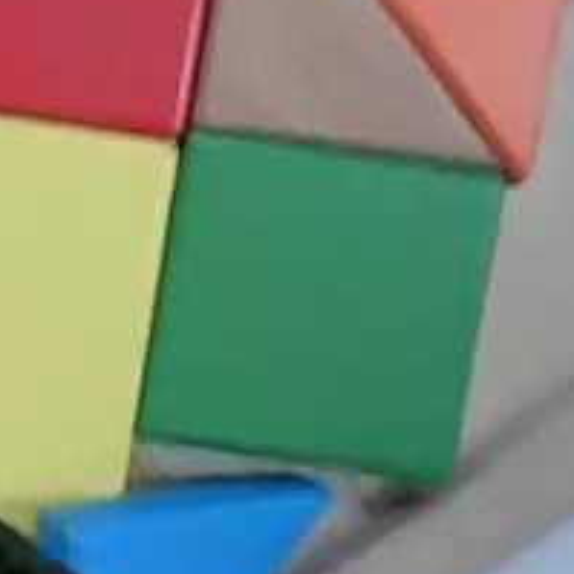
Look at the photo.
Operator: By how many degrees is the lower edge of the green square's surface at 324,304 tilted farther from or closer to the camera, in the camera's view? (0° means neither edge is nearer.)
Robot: 8° farther
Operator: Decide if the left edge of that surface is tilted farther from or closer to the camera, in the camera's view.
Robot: Closer
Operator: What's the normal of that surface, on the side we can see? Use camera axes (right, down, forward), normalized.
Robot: x=0.28, y=0.13, z=-0.95
